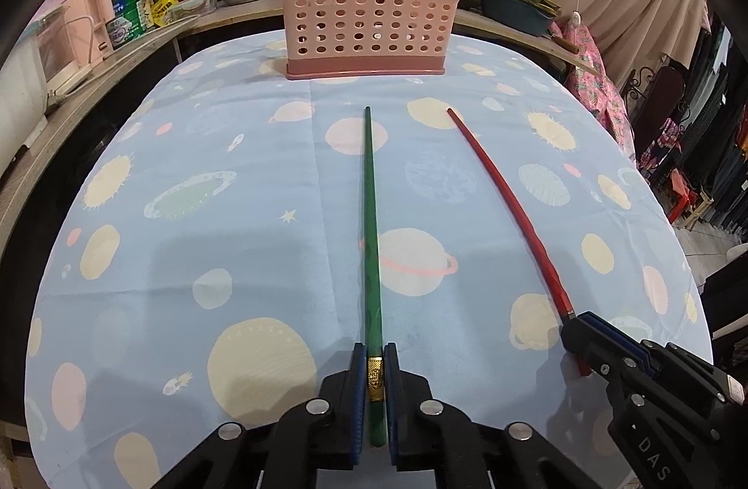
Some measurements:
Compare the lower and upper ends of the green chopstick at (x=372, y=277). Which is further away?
the upper end
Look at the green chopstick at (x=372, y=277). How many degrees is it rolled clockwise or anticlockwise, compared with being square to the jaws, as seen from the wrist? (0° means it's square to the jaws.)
anticlockwise by 3 degrees
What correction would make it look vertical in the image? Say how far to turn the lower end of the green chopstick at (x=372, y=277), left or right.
turn it left by 2 degrees
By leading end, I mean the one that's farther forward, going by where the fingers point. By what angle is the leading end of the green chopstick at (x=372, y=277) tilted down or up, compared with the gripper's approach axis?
up by 46 degrees
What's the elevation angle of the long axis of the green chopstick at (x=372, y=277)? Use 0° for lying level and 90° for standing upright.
2 degrees
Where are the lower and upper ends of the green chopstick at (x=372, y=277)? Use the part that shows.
(x=378, y=447) and (x=366, y=106)
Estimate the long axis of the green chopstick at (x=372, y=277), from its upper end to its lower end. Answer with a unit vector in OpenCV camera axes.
x=0.03, y=0.82, z=-0.57
